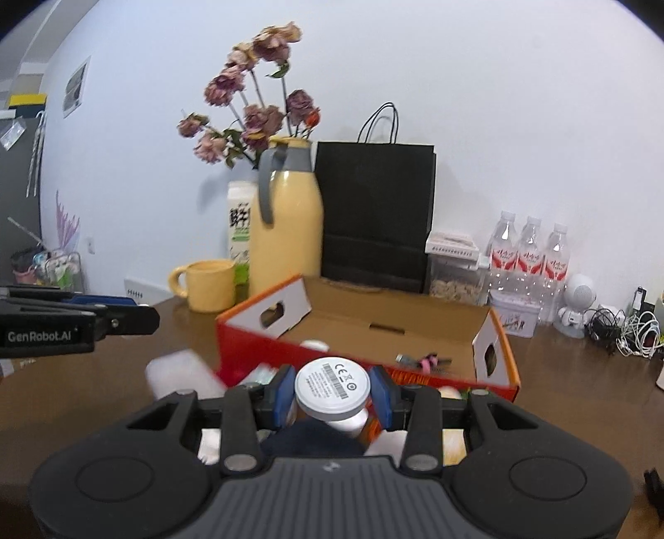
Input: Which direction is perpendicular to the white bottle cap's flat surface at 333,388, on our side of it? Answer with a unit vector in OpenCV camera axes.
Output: (-0.03, -0.85, -0.53)
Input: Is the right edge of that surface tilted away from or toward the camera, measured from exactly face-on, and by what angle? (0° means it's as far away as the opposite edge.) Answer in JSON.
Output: {"direction": "toward", "degrees": 2}
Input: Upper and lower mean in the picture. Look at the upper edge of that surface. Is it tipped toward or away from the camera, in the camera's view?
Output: Away.
